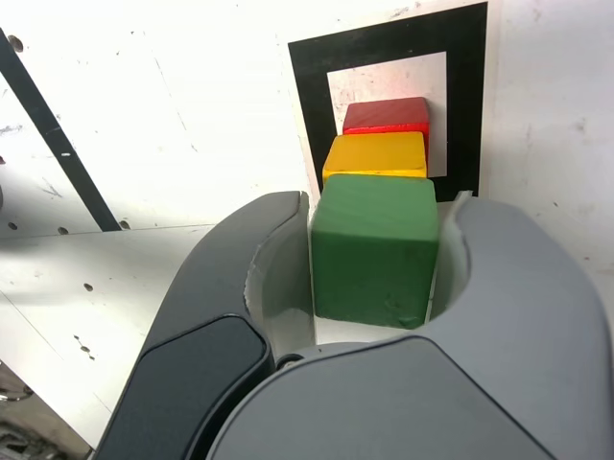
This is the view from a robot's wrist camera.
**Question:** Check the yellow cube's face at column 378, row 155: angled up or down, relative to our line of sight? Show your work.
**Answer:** Normal (right, down, forward): x=-0.13, y=-0.80, z=-0.58
Result: Up.

